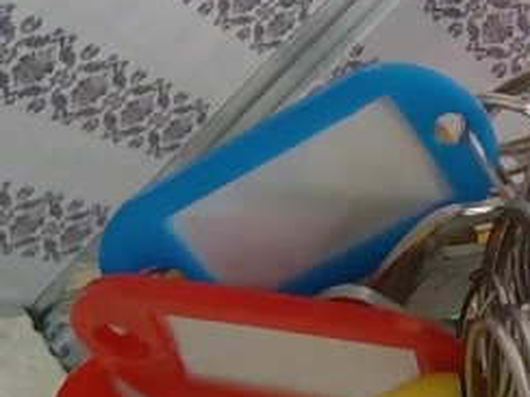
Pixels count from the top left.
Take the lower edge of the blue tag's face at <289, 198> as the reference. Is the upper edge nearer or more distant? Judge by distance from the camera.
nearer

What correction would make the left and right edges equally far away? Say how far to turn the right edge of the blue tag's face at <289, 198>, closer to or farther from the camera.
turn it 15 deg farther from the camera

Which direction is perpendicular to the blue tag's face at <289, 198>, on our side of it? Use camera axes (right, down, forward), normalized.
[-0.28, 0.19, -0.94]

